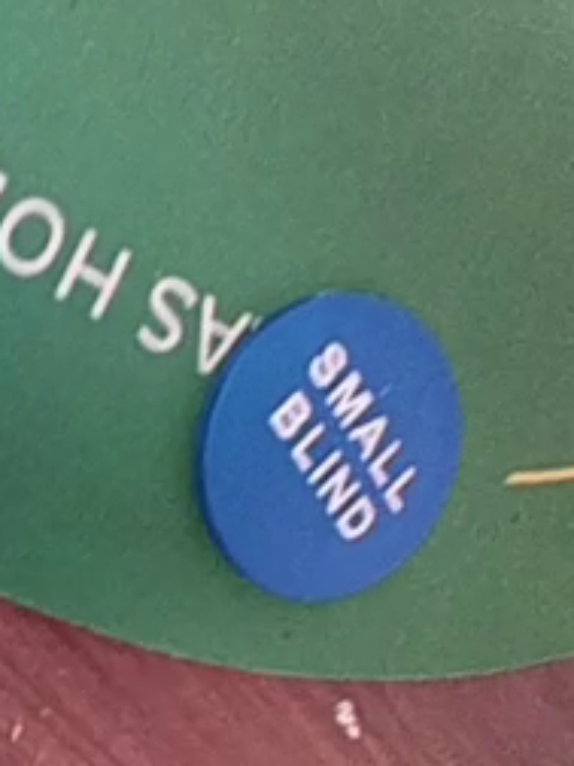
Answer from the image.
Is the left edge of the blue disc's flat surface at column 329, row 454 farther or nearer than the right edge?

Nearer

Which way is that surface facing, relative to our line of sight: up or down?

Down

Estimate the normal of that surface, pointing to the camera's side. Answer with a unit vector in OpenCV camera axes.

(0.47, 0.14, -0.87)

